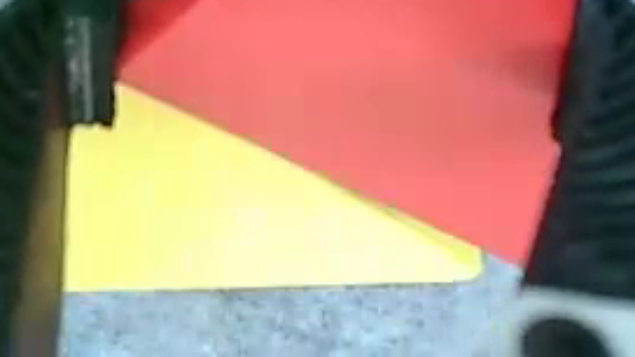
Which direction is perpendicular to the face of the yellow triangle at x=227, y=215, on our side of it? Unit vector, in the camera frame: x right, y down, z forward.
x=-0.02, y=0.77, z=-0.64

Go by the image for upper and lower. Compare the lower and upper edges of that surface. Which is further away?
Lower

